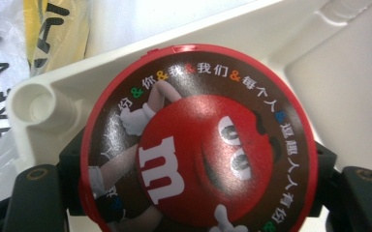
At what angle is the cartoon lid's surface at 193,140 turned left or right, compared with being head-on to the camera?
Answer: right by 7°
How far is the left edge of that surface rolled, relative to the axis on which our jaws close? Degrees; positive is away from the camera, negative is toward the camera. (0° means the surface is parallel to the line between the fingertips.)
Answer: 0
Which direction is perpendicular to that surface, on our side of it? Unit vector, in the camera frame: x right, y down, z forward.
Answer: [0.09, -0.09, -0.99]
